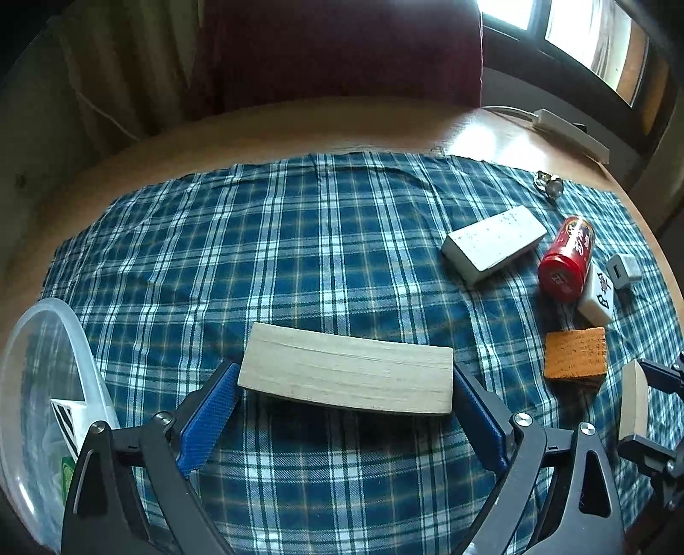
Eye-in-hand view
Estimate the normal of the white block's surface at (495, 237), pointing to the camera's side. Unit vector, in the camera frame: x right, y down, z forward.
(0.01, -0.55, -0.83)
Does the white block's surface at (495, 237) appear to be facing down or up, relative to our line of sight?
Up
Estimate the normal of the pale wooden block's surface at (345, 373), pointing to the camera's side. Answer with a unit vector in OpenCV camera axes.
(-0.01, -0.51, -0.86)
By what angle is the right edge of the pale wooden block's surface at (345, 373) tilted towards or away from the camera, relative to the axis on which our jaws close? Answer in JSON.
{"direction": "towards", "degrees": 1}
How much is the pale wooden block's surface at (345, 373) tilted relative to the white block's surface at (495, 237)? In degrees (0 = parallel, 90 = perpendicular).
3°
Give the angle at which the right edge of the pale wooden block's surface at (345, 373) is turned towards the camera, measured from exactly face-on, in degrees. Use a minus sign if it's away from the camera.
0
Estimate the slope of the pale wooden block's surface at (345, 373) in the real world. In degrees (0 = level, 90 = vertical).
2°
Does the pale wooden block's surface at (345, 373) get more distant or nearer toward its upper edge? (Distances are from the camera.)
More distant
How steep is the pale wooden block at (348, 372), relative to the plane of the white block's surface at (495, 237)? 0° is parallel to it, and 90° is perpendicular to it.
0°
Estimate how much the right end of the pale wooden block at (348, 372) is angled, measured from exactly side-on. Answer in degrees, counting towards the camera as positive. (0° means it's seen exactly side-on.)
0
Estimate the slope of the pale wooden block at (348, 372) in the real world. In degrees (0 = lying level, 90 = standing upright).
0°
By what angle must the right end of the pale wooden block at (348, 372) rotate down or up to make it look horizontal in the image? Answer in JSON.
{"turn": "up", "degrees": 7}
